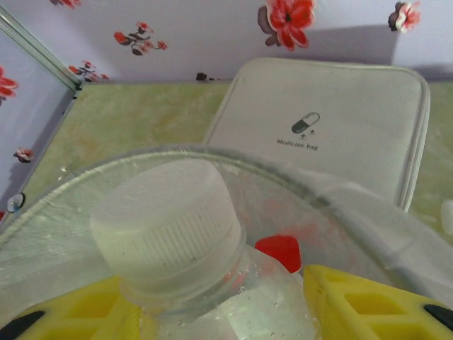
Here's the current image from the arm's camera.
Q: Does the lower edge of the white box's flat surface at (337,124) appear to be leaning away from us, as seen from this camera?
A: no
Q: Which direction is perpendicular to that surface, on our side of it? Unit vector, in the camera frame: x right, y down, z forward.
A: [-0.32, -0.43, -0.84]
